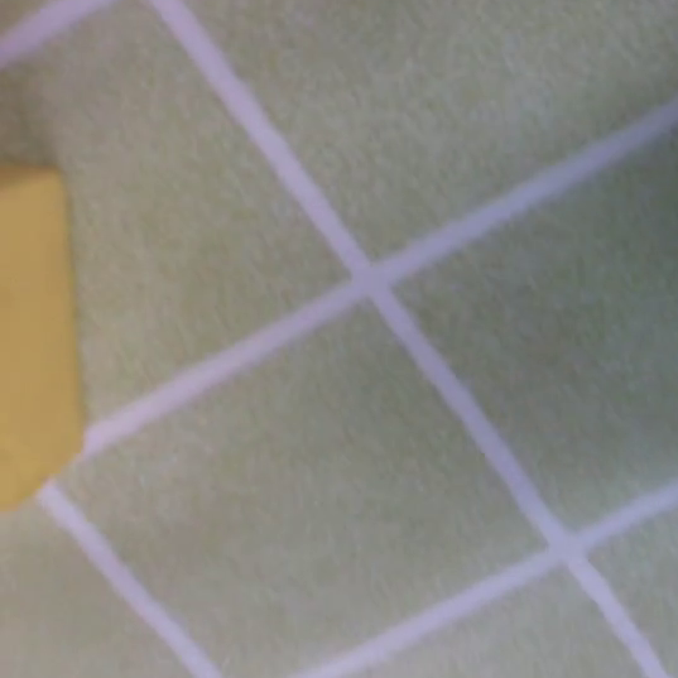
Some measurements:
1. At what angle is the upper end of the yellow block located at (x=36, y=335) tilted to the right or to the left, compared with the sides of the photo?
left by 2 degrees
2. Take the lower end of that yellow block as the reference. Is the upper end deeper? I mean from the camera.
no
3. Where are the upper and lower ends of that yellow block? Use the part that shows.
(x=32, y=167) and (x=42, y=504)
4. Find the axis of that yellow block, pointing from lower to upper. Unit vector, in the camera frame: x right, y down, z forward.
[0.02, -0.95, -0.33]
